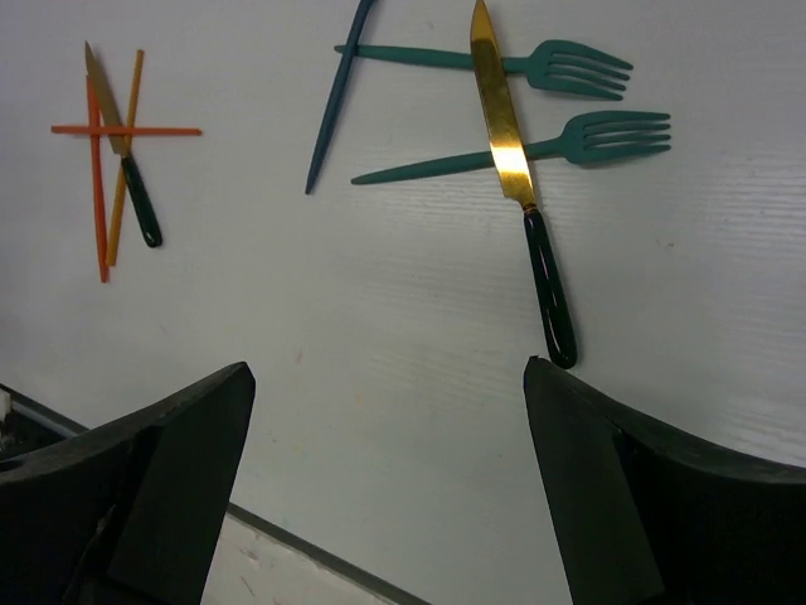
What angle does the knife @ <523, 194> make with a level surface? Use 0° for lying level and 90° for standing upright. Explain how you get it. Ends: upper <468, 4>; lower <571, 367>
Axis, lower to upper (right, down, forward): (-0.26, -0.96, 0.05)
Up: (-0.50, 0.08, -0.86)
Result: 1°
